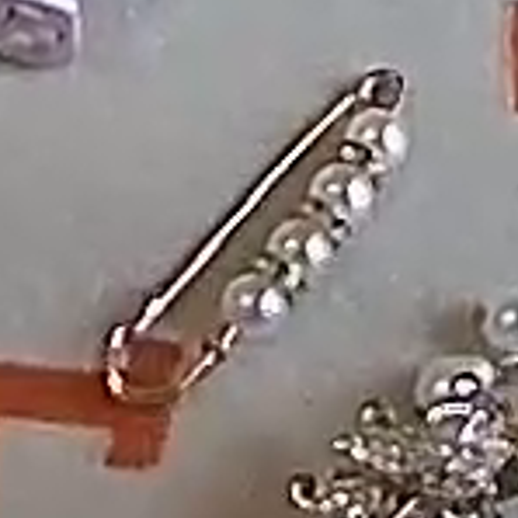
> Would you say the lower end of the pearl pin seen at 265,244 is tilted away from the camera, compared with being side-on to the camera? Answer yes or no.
no
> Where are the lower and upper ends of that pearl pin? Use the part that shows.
123,406 and 405,80
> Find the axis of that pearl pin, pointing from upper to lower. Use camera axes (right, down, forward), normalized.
x=-0.62, y=0.74, z=-0.24
